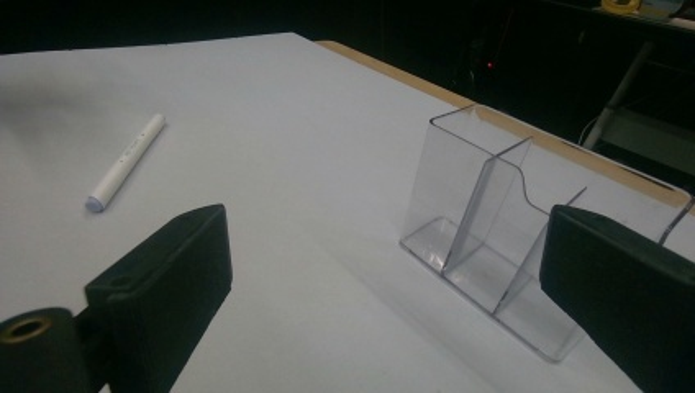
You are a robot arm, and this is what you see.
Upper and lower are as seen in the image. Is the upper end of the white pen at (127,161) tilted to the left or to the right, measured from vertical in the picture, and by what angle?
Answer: Right by 37°.
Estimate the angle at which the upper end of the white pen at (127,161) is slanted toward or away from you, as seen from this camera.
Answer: Away by 51°.
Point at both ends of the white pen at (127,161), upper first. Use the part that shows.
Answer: (162,115) and (90,210)
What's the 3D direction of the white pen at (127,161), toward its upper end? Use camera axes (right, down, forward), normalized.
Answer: (-0.08, -0.61, 0.79)
